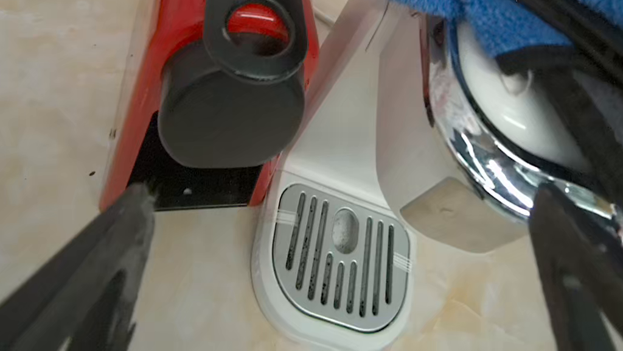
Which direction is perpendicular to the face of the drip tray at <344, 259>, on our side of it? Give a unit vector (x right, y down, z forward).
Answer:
[0.32, -0.39, -0.87]
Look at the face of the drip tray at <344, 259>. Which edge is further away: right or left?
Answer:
the right edge
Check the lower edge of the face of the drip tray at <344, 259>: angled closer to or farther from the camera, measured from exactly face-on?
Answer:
closer to the camera
